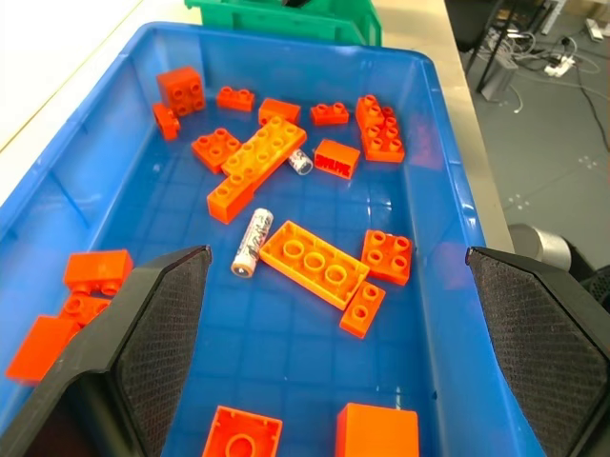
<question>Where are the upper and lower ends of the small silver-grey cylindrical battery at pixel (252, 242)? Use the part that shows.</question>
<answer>(266, 209) and (238, 276)</answer>
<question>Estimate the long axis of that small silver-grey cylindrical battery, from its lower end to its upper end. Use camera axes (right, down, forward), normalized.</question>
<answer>x=0.26, y=-0.78, z=0.56</answer>
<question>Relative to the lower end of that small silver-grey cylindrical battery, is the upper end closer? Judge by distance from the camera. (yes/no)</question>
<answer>No</answer>
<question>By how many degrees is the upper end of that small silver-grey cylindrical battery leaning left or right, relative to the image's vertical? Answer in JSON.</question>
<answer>{"direction": "right", "degrees": 23}</answer>
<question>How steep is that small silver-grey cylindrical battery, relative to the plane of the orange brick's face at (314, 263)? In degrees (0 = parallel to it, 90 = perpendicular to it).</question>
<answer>2°</answer>
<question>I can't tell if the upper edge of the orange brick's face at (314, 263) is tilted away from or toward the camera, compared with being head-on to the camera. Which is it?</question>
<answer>Away</answer>
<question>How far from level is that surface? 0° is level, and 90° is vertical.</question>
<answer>6°</answer>
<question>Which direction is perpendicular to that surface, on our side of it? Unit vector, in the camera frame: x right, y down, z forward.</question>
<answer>x=-0.04, y=-0.56, z=-0.83</answer>
